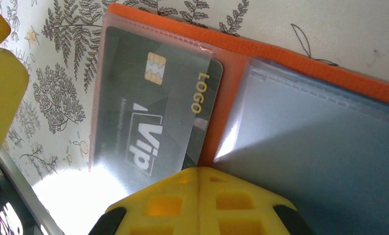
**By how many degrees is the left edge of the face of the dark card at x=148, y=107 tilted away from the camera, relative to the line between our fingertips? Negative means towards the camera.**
32

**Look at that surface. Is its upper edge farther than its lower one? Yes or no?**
no

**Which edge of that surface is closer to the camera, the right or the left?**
the right edge

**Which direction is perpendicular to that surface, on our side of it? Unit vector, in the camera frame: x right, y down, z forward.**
[-0.53, 0.24, -0.82]

